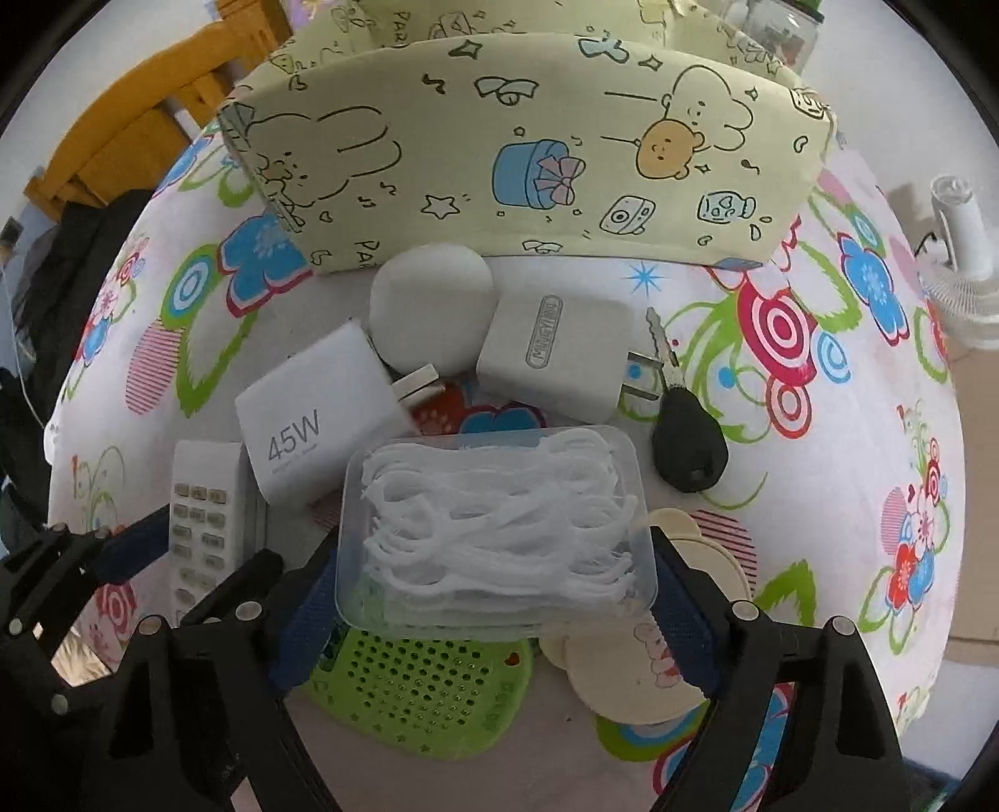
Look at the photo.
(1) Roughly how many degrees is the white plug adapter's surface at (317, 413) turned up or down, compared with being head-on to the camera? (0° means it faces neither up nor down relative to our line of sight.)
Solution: 16 degrees up
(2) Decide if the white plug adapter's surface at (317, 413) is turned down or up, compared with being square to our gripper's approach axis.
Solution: Up
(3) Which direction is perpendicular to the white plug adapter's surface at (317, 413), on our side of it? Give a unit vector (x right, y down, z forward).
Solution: (-0.02, -0.27, -0.96)
